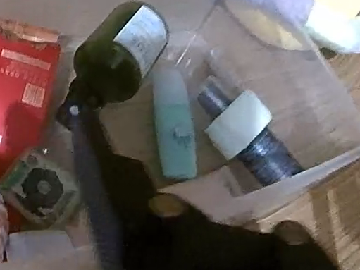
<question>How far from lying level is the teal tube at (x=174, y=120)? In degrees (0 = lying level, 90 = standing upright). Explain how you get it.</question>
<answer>Ends: lower (x=179, y=181); upper (x=166, y=59)
Axis, upper to lower (right, down, forward): [0.11, 0.86, -0.50]
Up: [0.47, -0.51, -0.72]
Result: 1°</answer>
